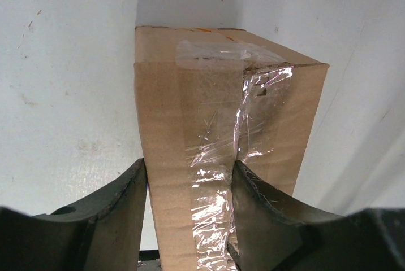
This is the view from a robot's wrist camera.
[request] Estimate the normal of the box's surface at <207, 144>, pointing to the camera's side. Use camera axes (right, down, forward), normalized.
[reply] (0.24, 0.48, -0.84)
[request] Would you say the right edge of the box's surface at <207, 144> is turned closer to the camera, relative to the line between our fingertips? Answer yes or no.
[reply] No
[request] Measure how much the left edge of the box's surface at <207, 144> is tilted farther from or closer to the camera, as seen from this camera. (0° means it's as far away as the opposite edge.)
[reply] 17° closer
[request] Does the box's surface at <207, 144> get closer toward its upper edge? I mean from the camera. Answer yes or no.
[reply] Yes
